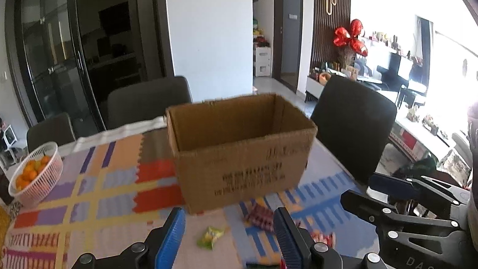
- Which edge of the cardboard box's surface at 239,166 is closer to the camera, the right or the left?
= the left edge
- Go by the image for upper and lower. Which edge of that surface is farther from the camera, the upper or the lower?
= the lower edge
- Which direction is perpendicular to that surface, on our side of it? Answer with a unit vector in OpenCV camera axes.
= [0.31, 0.57, -0.76]
